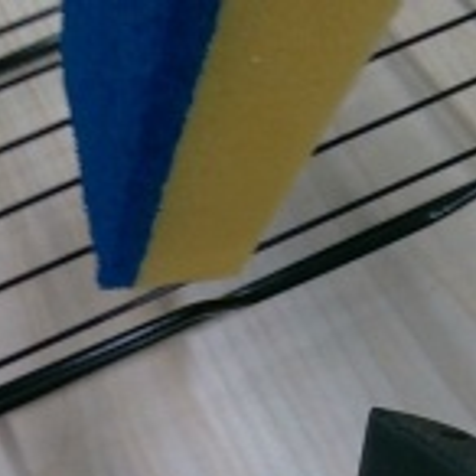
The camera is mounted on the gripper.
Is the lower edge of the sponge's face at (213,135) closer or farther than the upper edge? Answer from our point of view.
Farther.
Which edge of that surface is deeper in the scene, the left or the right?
Right.
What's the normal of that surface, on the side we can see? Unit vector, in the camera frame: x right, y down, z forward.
(0.23, 0.85, -0.47)
